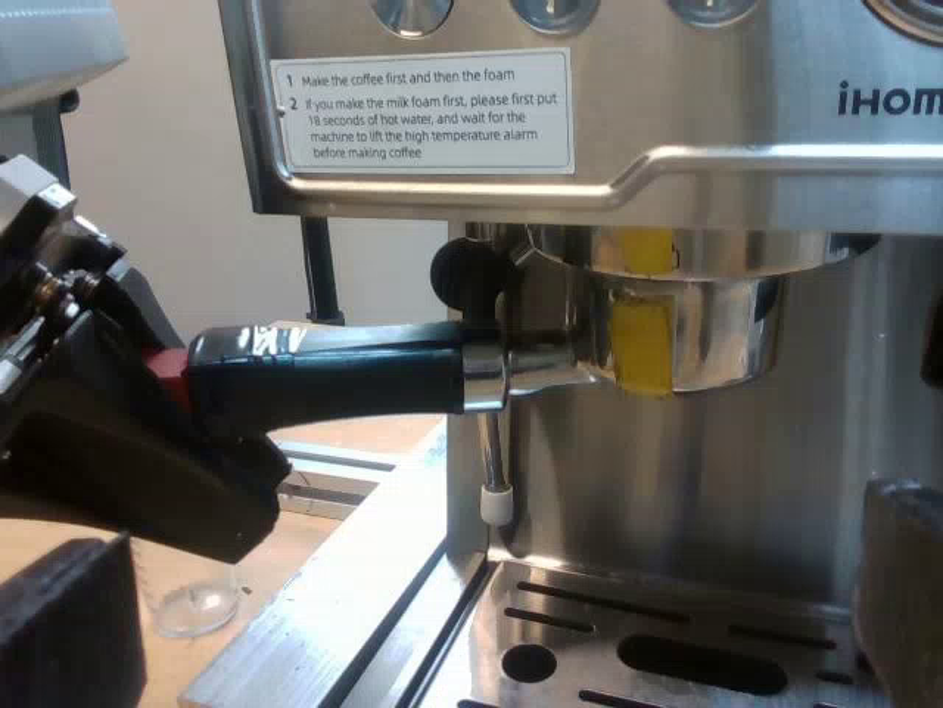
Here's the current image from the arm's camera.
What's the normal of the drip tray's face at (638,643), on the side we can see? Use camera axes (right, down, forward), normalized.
[-0.05, -0.93, -0.36]
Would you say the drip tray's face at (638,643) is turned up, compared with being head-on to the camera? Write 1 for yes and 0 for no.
1
